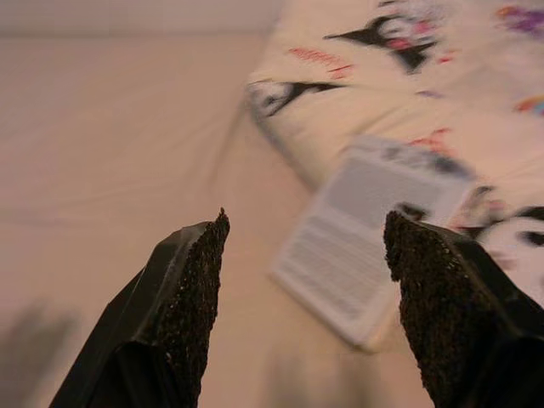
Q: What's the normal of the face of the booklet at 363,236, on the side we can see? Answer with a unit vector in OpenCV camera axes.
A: x=-0.54, y=-0.44, z=-0.72
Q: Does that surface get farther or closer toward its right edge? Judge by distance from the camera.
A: Closer.
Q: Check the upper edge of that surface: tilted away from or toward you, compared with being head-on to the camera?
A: Away.
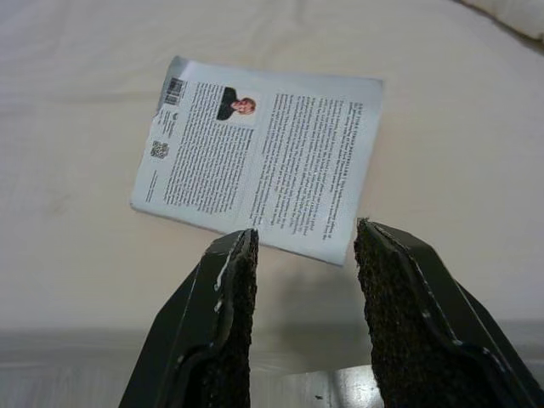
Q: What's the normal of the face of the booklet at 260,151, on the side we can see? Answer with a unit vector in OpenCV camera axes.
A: x=-0.39, y=0.05, z=-0.92
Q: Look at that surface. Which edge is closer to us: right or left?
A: Right.
